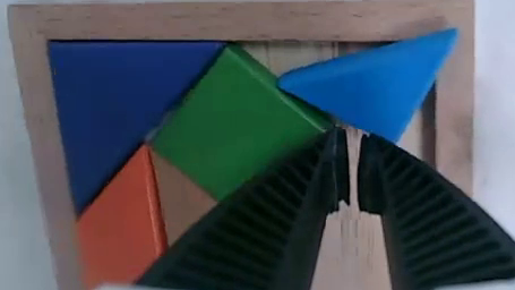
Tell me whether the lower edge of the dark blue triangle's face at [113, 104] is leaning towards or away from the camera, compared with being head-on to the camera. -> Away
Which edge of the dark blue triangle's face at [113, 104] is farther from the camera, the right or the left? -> Left
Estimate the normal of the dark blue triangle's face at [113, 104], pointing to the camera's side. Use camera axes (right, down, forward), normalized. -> (-0.29, 0.32, -0.90)
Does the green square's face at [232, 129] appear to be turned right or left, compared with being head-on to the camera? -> Left
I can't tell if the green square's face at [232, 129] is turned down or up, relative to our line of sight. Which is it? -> Down
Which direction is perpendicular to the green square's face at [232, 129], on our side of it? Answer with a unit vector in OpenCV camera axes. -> (-0.30, 0.32, -0.90)
